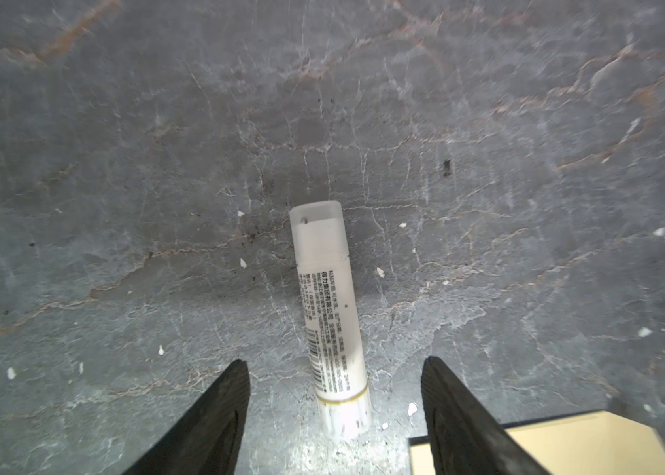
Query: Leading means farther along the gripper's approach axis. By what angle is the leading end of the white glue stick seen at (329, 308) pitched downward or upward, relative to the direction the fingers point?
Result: up by 62 deg
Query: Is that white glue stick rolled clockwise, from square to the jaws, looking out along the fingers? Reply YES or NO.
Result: NO
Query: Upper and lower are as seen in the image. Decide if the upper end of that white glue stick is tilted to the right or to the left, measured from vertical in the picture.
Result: left
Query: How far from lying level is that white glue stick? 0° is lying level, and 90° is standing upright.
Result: 0 deg
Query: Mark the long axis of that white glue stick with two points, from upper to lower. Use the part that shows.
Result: (312, 203) and (349, 439)
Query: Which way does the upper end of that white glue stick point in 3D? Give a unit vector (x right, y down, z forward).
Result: [-0.17, -0.99, -0.01]
